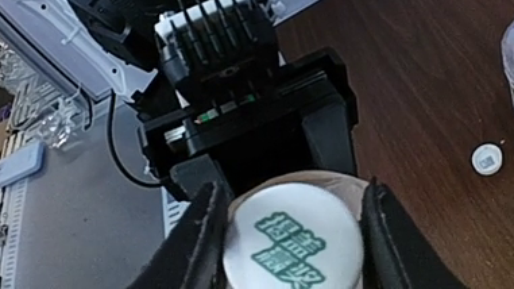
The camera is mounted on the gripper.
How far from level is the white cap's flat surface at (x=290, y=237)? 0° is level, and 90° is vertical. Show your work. Normal (right, down, forward): [-0.18, -0.41, -0.89]
Up: [-0.49, -0.46, -0.74]
Result: 20°.
